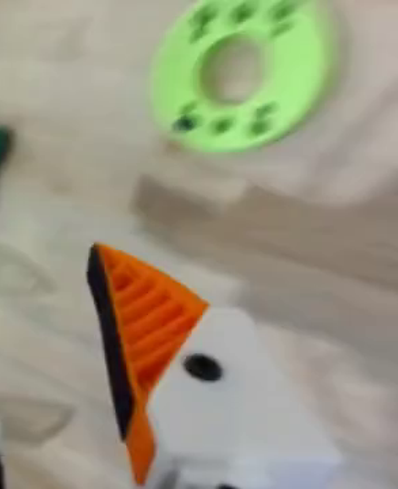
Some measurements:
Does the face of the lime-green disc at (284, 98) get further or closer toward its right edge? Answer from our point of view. closer
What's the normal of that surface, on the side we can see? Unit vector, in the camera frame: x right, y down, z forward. [-0.29, 0.21, -0.93]
